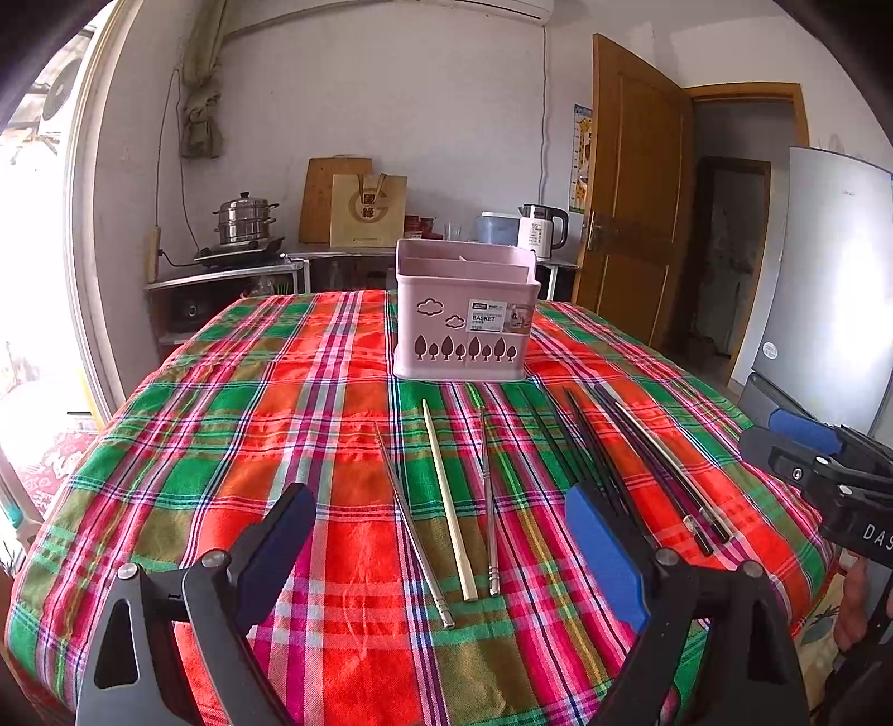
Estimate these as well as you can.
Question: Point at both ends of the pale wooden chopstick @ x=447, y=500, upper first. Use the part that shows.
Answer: x=423, y=398 and x=472, y=601

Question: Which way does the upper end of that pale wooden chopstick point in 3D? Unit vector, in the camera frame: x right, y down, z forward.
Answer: (-0.17, -0.42, 0.89)

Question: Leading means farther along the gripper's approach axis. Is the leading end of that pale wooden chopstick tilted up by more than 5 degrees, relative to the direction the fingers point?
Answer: yes

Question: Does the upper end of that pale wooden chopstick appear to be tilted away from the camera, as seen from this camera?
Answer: yes

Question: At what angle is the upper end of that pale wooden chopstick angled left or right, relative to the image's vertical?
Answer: left by 13 degrees

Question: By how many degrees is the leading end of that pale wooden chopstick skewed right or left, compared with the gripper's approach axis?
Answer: left by 9 degrees

